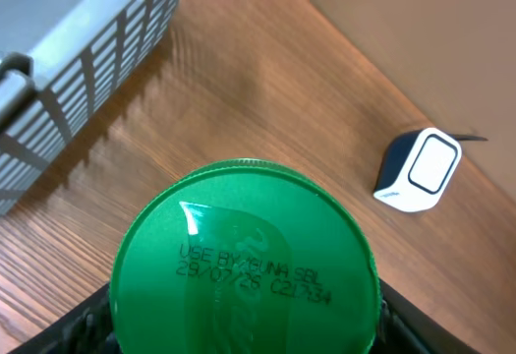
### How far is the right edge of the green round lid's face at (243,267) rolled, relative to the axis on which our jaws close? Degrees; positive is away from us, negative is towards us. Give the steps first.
Normal (right, down, forward): (0.03, 0.07, -1.00)
Line between the fingertips: (1.00, 0.01, 0.03)
Result: 0

